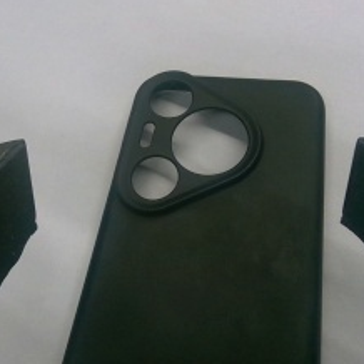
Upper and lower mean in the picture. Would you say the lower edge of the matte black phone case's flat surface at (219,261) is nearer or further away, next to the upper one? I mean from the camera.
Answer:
Nearer.
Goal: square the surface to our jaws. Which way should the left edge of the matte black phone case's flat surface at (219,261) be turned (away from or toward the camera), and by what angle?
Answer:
Turn it 11 deg toward the camera.
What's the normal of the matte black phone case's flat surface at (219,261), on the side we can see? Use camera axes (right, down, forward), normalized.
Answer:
[-0.13, -0.40, -0.91]
